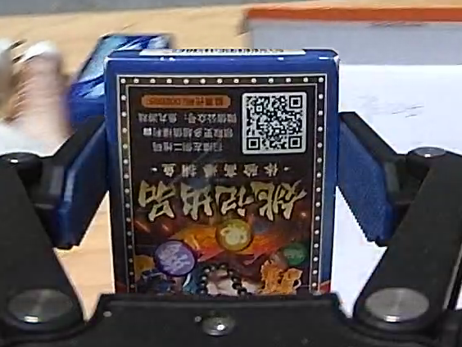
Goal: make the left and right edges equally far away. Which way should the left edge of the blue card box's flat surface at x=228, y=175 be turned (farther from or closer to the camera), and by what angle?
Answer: turn it farther from the camera by 1 degree
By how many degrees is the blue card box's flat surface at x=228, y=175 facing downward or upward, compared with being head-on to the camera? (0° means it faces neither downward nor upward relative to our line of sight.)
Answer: down by 15 degrees
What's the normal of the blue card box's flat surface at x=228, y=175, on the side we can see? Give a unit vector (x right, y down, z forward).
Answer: x=0.02, y=0.25, z=-0.97
